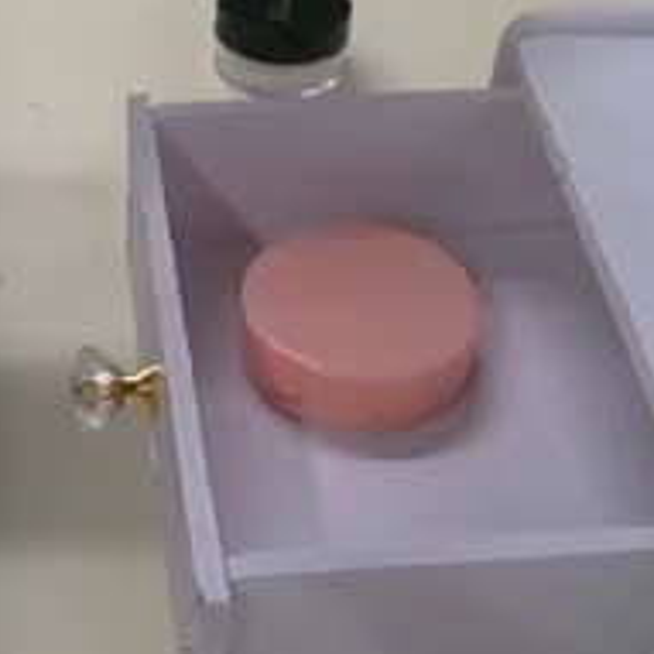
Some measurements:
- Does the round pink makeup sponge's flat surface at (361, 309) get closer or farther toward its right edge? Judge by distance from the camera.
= Farther.
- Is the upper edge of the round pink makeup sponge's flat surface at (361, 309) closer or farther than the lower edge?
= Farther.
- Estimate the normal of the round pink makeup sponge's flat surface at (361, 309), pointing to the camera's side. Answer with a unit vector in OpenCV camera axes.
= (0.12, -0.73, -0.67)
